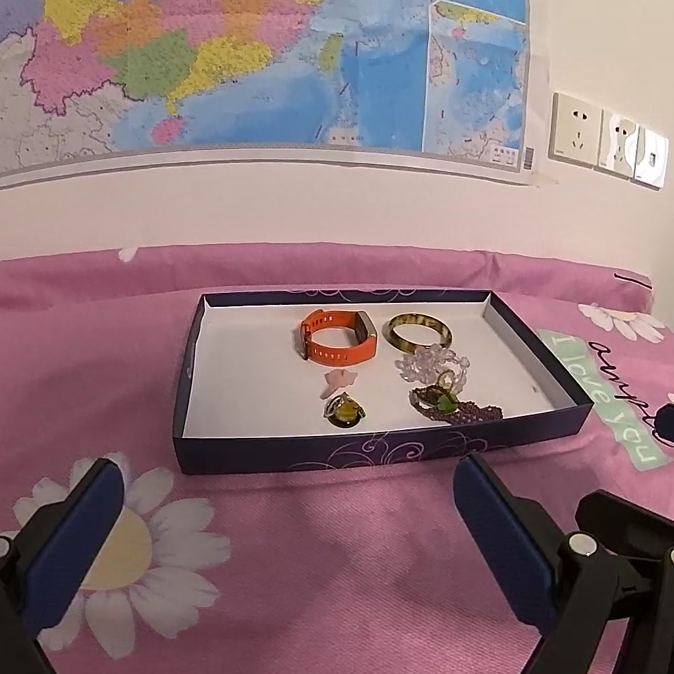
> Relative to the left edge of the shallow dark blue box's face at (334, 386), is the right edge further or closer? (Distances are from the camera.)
Further
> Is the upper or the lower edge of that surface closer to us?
Lower
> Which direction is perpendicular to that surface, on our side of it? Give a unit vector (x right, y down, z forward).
[0.10, -0.83, -0.55]
